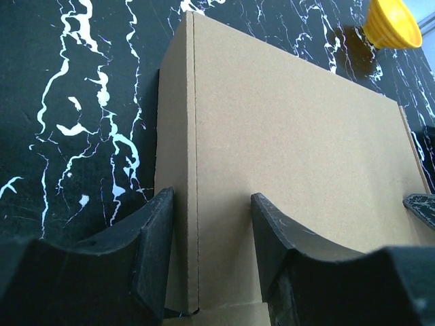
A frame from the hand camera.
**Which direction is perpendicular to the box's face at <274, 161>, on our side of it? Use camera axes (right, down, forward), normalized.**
[0.49, -0.32, -0.81]

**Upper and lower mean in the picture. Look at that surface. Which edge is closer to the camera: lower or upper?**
The lower edge.

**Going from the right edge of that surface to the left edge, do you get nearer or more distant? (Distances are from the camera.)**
Nearer.

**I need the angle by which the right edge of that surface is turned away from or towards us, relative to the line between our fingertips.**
Away from us by 29 degrees.

